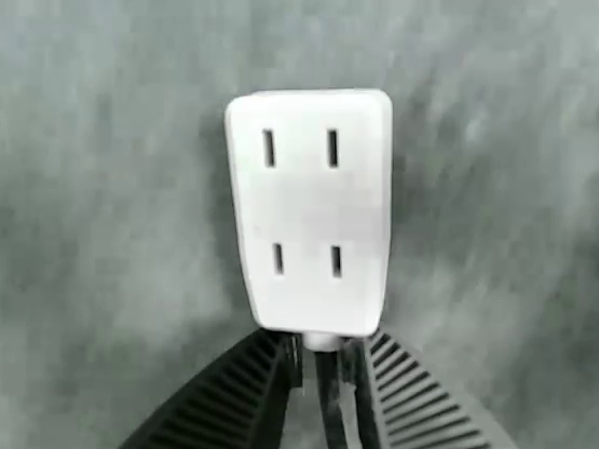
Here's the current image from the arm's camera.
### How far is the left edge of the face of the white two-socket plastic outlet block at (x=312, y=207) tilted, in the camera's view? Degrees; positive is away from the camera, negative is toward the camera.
14

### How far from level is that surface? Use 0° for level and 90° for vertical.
6°

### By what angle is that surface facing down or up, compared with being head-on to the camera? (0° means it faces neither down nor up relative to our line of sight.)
down by 18°

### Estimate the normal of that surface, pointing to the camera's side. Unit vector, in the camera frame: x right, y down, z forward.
x=-0.25, y=0.34, z=-0.91

